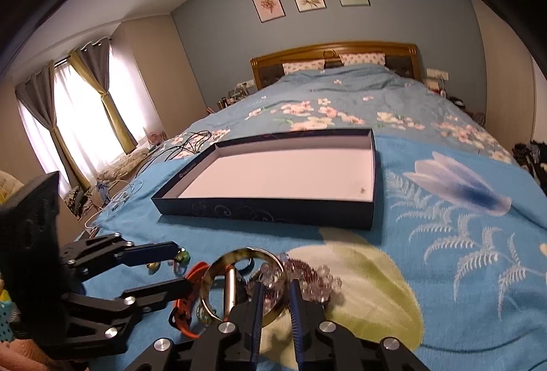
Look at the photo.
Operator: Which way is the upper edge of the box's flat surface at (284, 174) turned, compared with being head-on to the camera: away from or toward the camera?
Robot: Away.
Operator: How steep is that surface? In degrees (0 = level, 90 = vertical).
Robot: 1°.
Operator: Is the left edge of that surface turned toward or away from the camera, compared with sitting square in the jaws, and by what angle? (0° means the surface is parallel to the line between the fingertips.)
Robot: Away by 15°.
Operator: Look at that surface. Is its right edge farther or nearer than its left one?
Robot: Nearer.
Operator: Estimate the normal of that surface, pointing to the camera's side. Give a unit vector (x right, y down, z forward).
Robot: [-0.26, -0.81, -0.52]
